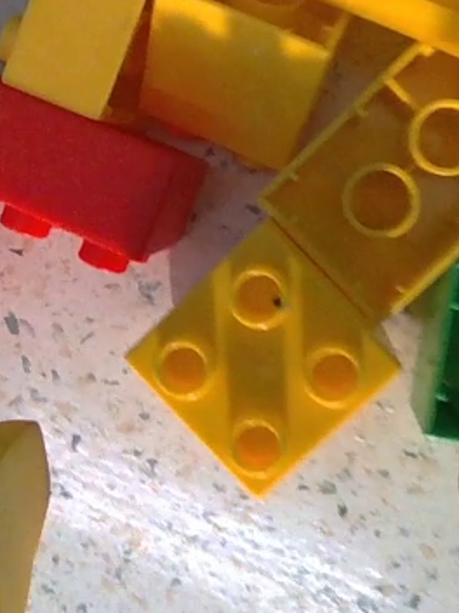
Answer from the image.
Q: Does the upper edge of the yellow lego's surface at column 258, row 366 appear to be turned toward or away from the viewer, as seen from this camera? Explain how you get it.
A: Normal (right, down, forward): (-0.09, 0.11, -0.99)
Result: Toward the viewer.
